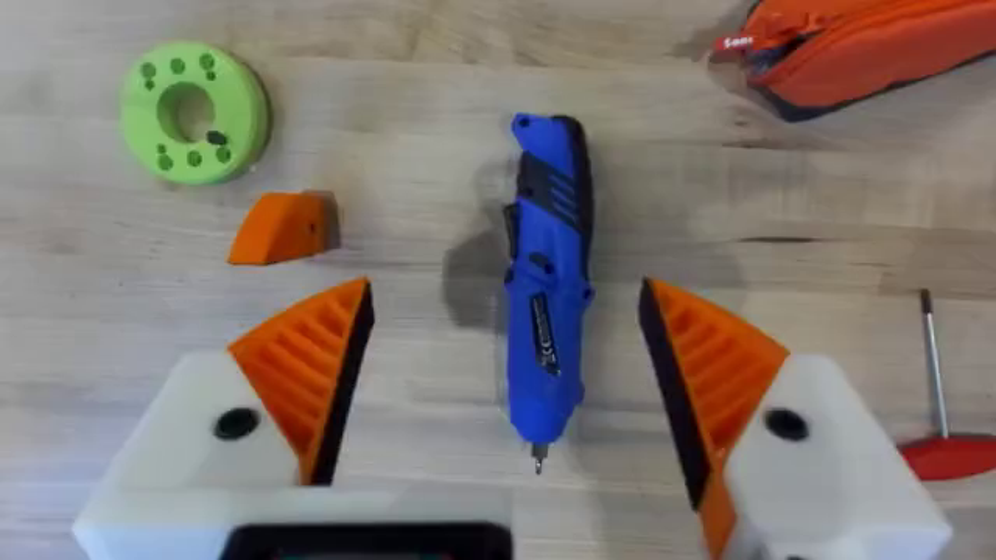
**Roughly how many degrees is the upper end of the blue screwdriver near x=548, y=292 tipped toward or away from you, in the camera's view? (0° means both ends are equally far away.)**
Toward by 6°

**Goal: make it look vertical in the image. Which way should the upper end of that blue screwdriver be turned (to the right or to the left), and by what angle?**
Turn it left by 3°

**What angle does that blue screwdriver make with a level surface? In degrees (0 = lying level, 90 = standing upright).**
3°

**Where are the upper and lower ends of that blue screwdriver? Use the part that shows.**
x=558, y=115 and x=538, y=473

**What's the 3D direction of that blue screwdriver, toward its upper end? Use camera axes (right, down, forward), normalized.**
x=0.05, y=-1.00, z=-0.08

